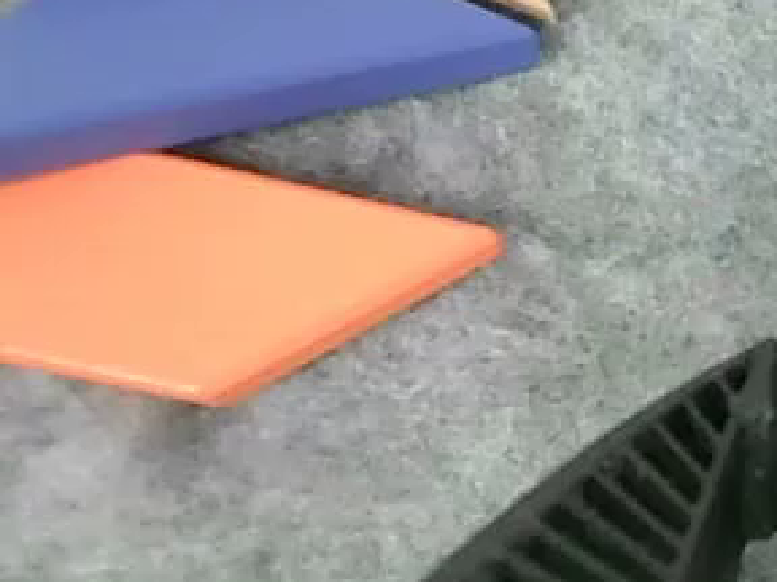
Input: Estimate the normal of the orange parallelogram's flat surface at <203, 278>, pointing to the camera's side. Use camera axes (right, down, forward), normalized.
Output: (-0.07, -0.37, -0.93)
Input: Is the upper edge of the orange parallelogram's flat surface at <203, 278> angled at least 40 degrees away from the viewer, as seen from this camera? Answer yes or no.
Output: No.
